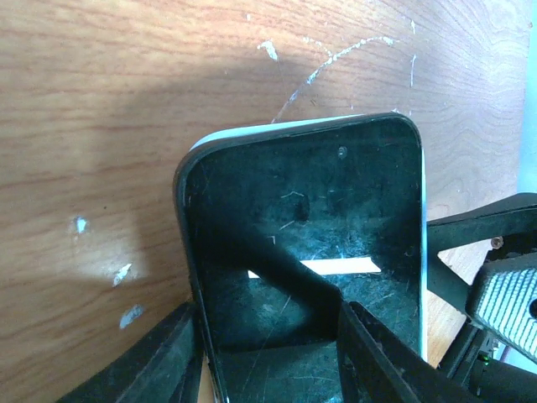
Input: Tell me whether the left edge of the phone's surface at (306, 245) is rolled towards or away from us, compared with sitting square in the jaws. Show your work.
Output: Normal (right, down, forward): x=0.27, y=0.15, z=-0.95
Line between the fingertips: x=1.00, y=-0.01, z=-0.01
Result: Towards
